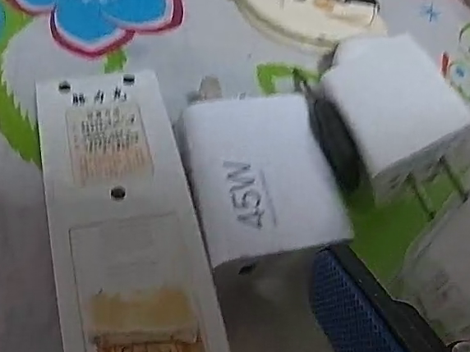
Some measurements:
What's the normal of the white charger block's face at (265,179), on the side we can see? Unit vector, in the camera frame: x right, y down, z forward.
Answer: x=0.21, y=-0.49, z=-0.85
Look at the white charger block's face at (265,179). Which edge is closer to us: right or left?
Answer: the left edge
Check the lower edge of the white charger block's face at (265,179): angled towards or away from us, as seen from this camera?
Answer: towards us
